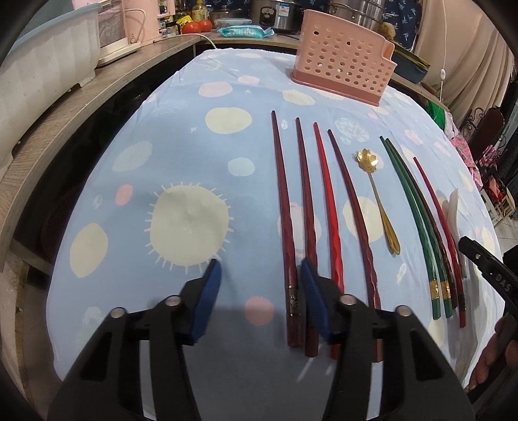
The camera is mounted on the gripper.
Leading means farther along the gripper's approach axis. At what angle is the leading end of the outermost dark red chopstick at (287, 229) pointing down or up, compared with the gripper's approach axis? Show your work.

Ends: upper (272, 110); lower (294, 347)
Axis, lower to upper (right, down, forward): [-0.02, -0.86, 0.52]
Fingers: [-0.01, -0.27, 0.96]
Result: Up by 43°

